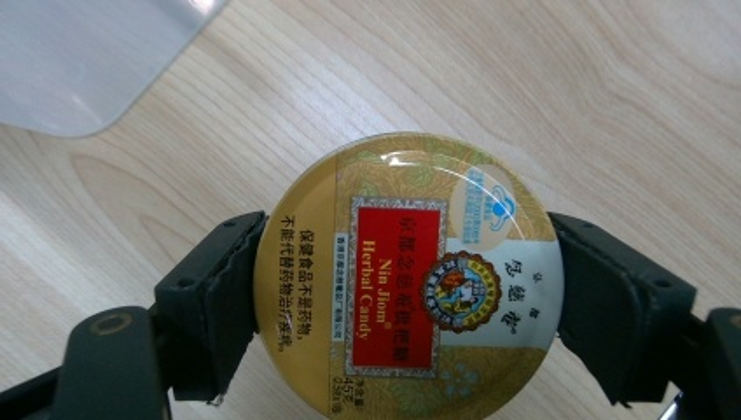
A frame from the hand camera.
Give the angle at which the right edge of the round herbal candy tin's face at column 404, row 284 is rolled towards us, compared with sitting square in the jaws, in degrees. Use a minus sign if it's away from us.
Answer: 1
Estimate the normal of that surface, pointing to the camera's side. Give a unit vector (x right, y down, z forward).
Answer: (-0.01, 0.05, -1.00)
